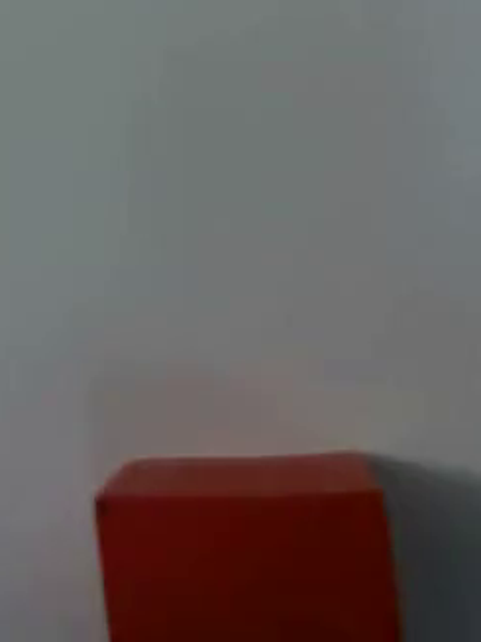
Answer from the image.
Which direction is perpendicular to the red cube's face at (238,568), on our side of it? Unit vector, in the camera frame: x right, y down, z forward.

x=-0.05, y=-0.12, z=-0.99

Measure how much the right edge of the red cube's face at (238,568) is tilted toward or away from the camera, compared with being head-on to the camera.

toward the camera by 3 degrees

